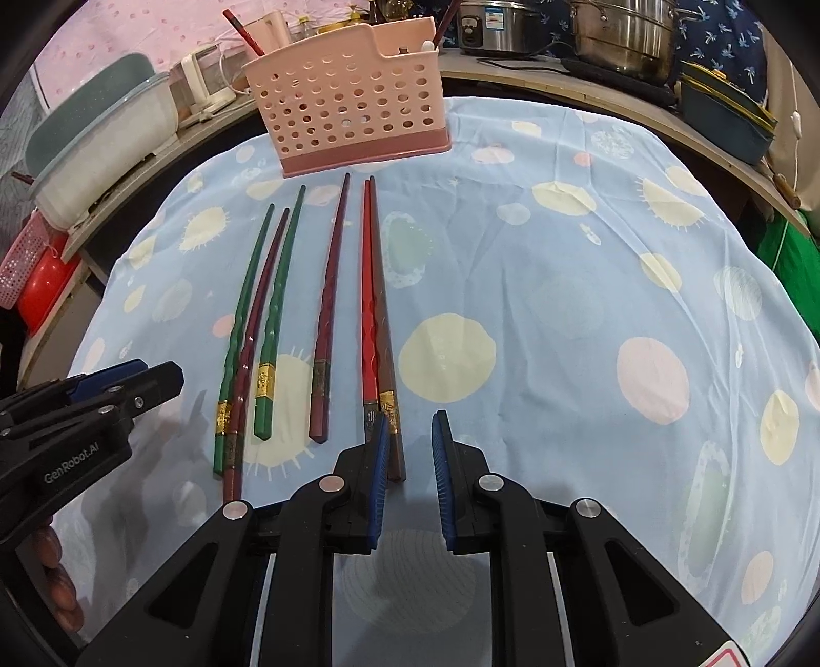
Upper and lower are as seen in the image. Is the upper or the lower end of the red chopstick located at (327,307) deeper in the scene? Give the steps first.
Ends: lower (318,443); upper (347,172)
Axis, upper to lower (right, down, forward): [0.08, 0.81, -0.58]
Result: Upper

